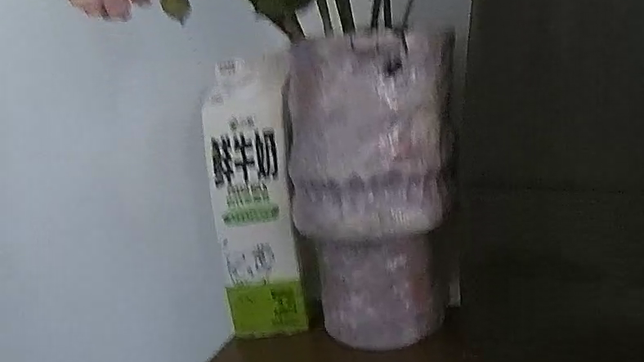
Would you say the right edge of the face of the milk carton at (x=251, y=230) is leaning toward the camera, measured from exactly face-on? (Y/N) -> Y
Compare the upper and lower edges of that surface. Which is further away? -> the lower edge
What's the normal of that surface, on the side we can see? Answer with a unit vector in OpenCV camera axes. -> x=-0.22, y=0.21, z=-0.95
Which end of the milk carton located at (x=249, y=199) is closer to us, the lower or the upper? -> the upper end
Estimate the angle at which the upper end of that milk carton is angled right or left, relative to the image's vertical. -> left by 7°
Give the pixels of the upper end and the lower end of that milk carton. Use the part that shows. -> (x=237, y=59) and (x=274, y=338)
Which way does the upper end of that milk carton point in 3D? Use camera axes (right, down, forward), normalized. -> x=-0.13, y=-0.98, z=-0.17
